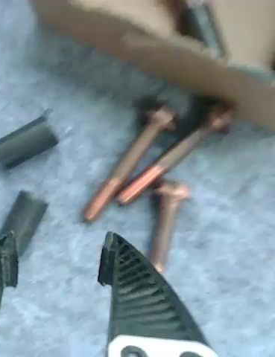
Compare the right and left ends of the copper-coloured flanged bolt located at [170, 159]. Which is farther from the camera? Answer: Right
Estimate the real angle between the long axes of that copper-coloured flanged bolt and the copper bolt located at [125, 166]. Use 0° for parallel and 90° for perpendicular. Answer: 14 degrees
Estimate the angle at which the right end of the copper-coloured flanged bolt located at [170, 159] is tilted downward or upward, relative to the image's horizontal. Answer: Up by 39 degrees
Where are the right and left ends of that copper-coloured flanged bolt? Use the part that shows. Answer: [229, 111] and [118, 201]
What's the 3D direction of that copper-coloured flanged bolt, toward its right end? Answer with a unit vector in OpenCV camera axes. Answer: x=0.76, y=-0.65, z=0.08
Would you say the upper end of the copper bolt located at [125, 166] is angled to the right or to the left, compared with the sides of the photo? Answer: Right
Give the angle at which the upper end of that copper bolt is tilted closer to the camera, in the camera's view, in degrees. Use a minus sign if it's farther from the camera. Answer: -4
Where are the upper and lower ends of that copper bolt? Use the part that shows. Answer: [168, 108] and [85, 220]
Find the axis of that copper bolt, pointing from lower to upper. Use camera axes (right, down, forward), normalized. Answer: x=0.58, y=-0.81, z=0.05
